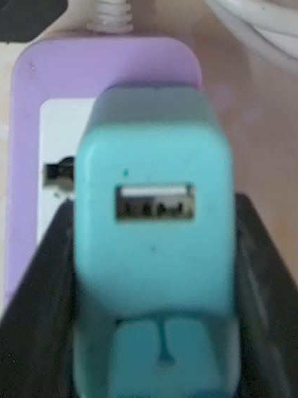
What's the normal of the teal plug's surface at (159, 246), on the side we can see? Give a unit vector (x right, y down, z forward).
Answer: x=0.01, y=0.29, z=-0.96
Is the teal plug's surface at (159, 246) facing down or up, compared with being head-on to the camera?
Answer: down
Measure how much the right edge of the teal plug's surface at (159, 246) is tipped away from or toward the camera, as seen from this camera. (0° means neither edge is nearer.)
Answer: 2° away
